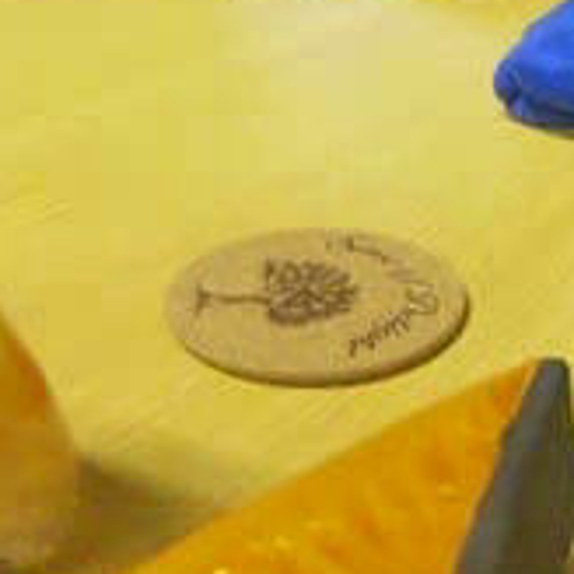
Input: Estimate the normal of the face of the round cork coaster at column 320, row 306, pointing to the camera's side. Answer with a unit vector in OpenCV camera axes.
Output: x=-0.12, y=-0.85, z=-0.51
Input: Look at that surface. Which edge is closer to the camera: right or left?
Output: Right
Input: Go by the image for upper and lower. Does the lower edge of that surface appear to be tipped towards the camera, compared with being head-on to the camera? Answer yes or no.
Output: Yes
